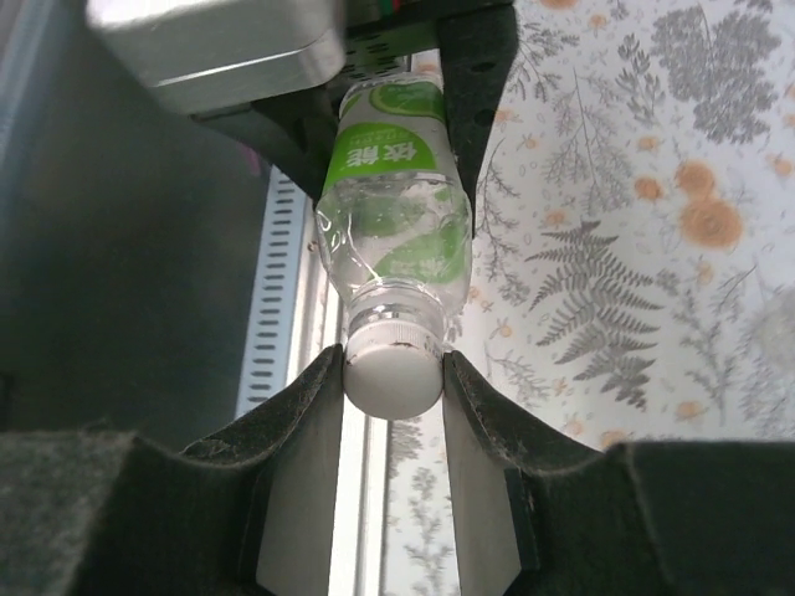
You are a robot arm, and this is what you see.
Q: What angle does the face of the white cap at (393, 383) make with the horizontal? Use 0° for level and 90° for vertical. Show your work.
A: Normal (right, down, forward): [0.02, 0.52, -0.85]
Up: [-0.17, -0.31, -0.93]
Result: 51°
